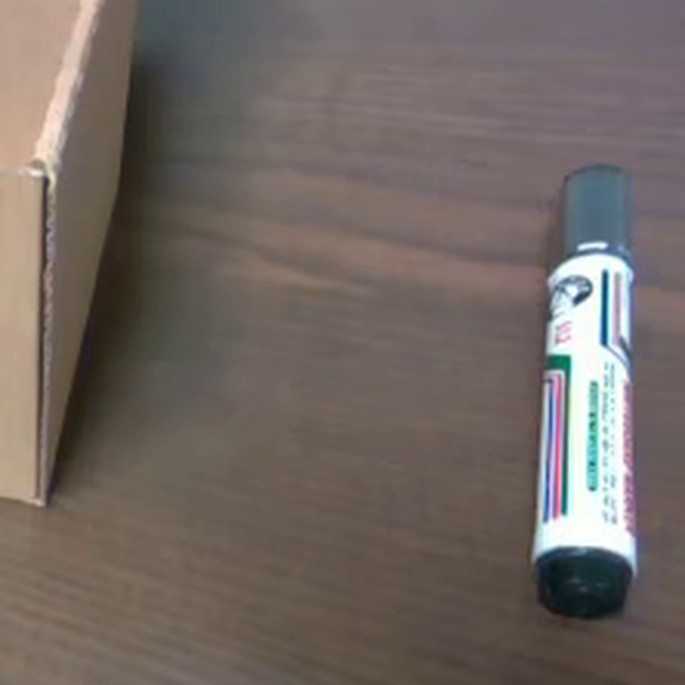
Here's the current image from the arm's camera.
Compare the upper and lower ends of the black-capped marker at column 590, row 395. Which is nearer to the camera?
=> Lower.
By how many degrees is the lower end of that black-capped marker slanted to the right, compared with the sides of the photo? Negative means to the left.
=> -2
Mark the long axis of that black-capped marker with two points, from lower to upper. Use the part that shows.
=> column 581, row 616 and column 600, row 165
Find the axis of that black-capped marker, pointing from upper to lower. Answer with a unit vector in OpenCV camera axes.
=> x=-0.10, y=0.64, z=-0.76
